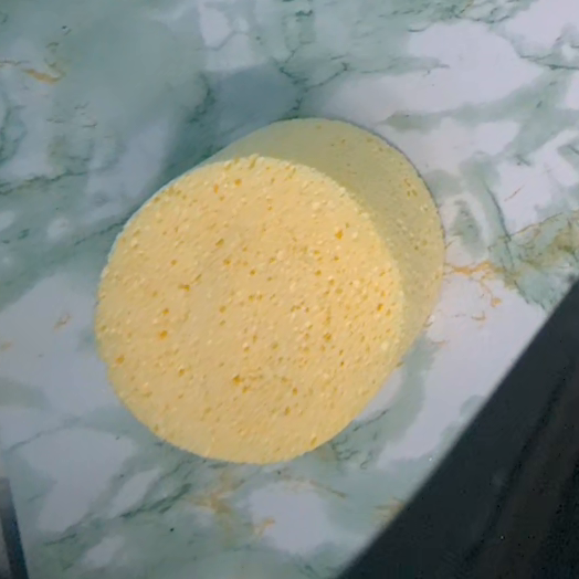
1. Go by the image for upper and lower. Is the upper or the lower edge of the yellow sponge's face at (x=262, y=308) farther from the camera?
The lower edge
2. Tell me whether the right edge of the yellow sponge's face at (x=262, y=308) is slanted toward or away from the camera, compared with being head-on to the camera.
Toward the camera
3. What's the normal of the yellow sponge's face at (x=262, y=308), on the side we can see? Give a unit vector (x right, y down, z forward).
x=-0.43, y=0.45, z=-0.78
